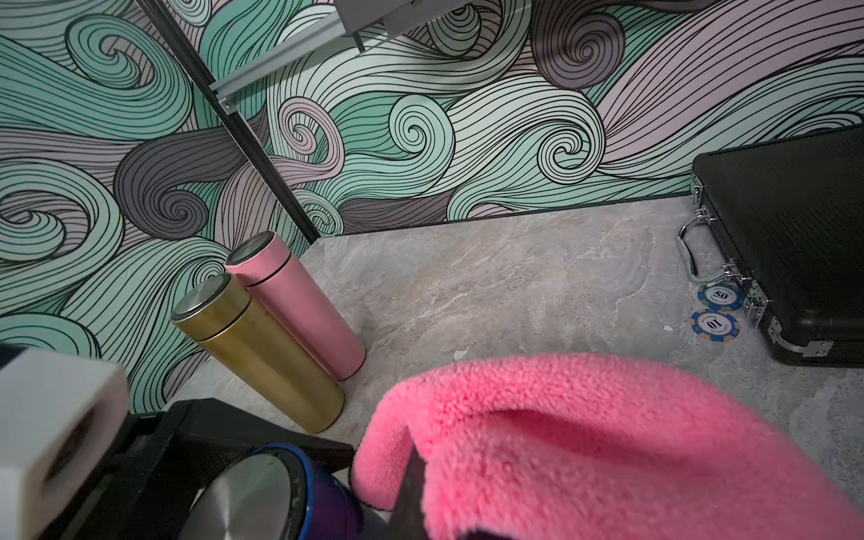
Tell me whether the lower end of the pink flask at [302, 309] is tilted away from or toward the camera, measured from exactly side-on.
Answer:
Away from the camera
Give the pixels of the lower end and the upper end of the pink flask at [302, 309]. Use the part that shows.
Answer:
[355, 371] and [243, 242]
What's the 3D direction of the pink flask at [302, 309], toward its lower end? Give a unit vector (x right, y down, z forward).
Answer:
x=0.36, y=0.73, z=0.58
